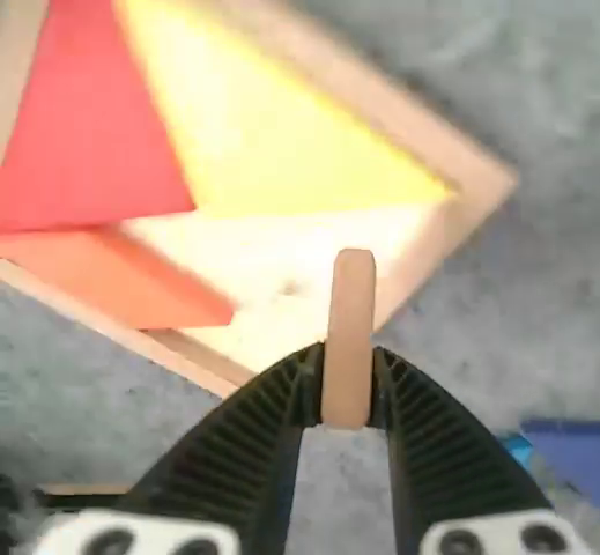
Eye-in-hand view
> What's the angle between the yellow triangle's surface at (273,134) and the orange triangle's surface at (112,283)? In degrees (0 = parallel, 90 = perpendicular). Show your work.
Normal (right, down, forward): x=-0.17, y=0.59, z=-0.79
Other normal: x=-0.19, y=0.50, z=-0.85
Result: 6 degrees.
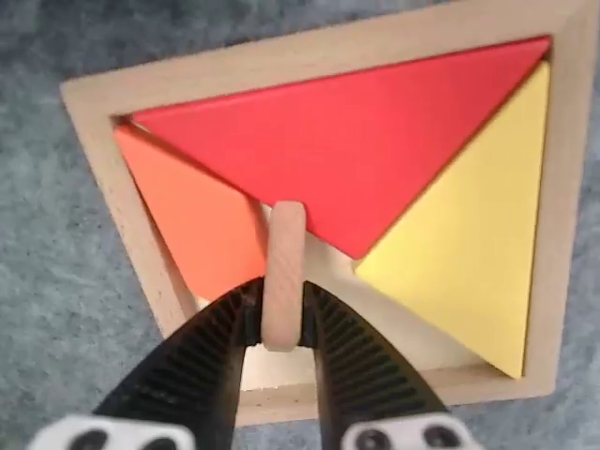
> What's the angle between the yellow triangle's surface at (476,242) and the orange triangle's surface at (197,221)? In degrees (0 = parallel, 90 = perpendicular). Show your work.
Normal (right, down, forward): x=0.03, y=0.47, z=-0.88
Other normal: x=0.04, y=0.49, z=-0.87
Result: 2 degrees.
